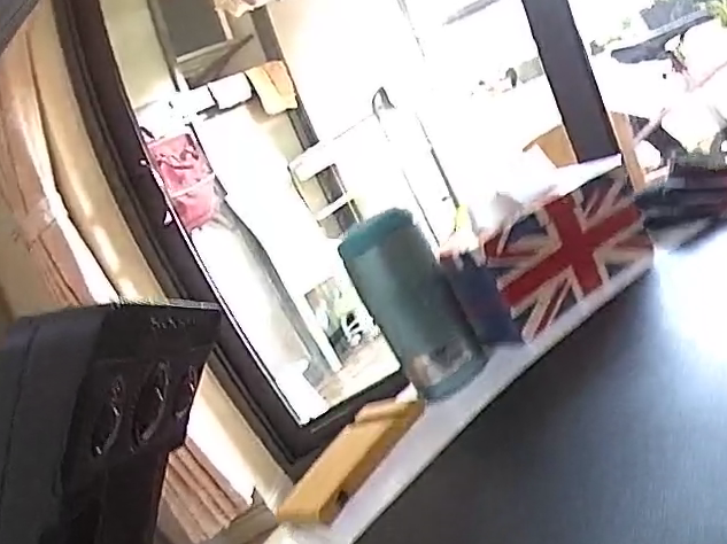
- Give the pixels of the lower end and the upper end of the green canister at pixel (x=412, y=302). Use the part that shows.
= (x=460, y=387) and (x=368, y=217)
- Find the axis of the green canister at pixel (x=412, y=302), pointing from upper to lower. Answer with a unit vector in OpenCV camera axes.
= (0.52, 0.84, 0.11)
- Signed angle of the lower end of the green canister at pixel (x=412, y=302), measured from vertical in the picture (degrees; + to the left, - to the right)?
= -28
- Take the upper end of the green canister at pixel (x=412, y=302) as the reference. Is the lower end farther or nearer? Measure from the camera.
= Farther
